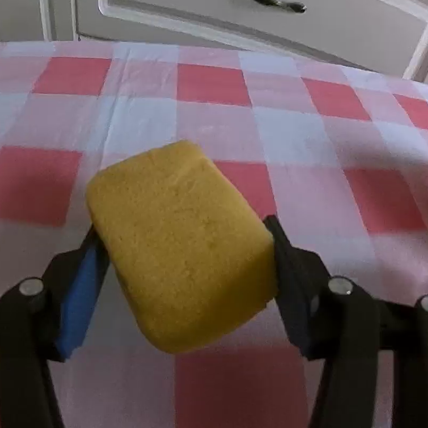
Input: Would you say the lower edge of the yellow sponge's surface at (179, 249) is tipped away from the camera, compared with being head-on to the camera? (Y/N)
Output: N
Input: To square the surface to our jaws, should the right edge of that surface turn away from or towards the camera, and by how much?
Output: turn it 5 deg towards the camera
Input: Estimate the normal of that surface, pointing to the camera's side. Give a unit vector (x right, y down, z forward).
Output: (0.17, -0.37, -0.91)
